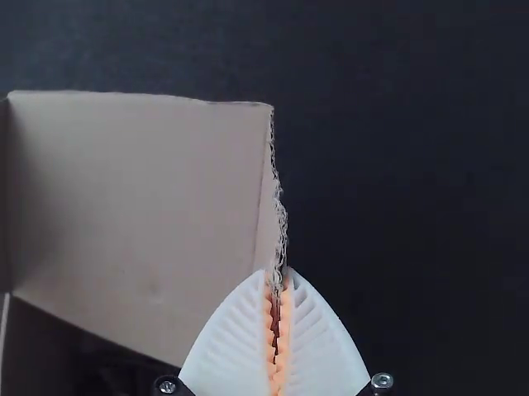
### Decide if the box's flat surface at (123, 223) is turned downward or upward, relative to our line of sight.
down

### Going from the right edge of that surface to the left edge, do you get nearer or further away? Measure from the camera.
further away

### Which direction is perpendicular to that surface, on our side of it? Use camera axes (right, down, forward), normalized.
x=-0.31, y=0.12, z=-0.94

